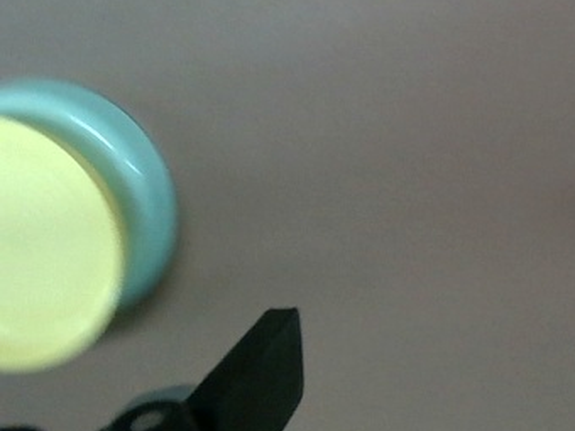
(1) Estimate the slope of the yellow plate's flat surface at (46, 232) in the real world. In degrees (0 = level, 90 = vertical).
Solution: 1°.
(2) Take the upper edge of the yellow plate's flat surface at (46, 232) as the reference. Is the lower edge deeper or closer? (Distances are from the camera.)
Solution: Deeper.
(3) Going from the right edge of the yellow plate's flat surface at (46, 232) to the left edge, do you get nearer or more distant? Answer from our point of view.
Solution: More distant.
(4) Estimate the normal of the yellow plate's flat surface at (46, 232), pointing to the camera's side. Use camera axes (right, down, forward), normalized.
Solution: [-0.38, 0.29, -0.88]
